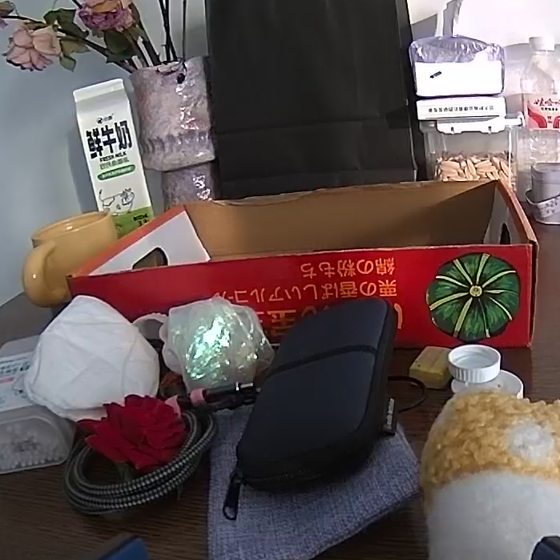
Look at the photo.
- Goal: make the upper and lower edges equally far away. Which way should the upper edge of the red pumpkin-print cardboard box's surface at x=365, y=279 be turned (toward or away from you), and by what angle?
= turn it away from me by 22 degrees
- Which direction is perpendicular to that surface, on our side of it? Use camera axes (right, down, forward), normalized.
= [-0.23, 0.37, -0.90]
